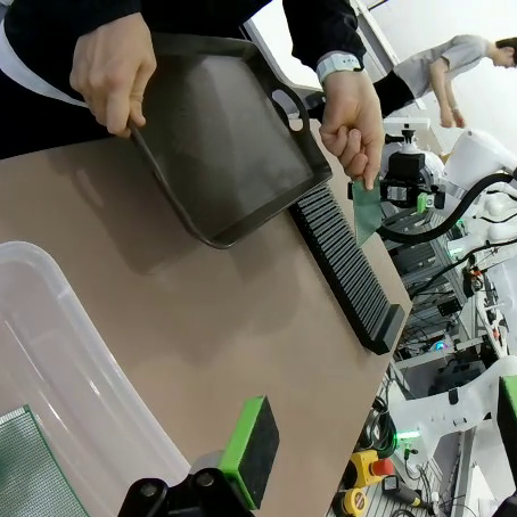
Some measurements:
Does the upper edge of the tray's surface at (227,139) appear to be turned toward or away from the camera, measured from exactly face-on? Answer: Away from the camera
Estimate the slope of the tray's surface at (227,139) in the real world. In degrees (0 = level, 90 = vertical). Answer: 6°
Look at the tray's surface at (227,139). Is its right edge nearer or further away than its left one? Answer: Further away
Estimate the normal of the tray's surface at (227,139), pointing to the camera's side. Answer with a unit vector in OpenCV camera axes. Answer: (0.71, -0.29, -0.64)
